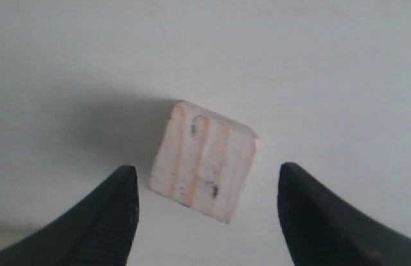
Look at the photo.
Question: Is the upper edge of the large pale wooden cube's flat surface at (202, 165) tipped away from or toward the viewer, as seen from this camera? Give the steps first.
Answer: Normal (right, down, forward): x=-0.07, y=0.14, z=-0.99
Result: Toward the viewer.

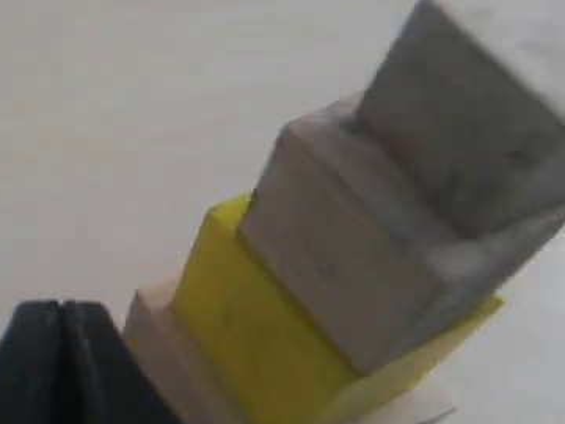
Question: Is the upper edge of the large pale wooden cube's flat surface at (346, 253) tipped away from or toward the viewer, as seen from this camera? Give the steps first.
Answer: Normal (right, down, forward): x=-0.72, y=0.37, z=-0.58
Result: Toward the viewer.

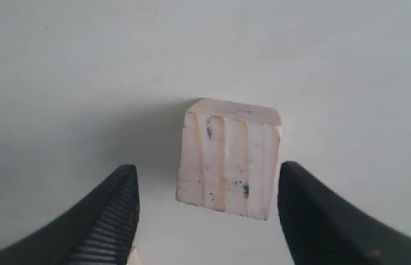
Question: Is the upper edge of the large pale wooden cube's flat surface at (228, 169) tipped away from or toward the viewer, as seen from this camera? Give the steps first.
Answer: Normal (right, down, forward): x=-0.19, y=0.23, z=-0.96
Result: Toward the viewer.

